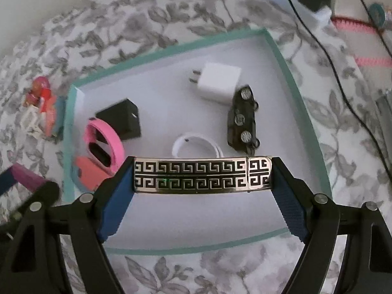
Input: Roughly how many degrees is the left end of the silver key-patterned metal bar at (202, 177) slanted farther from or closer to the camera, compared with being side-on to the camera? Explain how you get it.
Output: Ends: left (132, 176); right (272, 172)
Axis, right to left (right, down, forward): (-1.00, 0.02, -0.01)
Result: 3° closer to the camera.
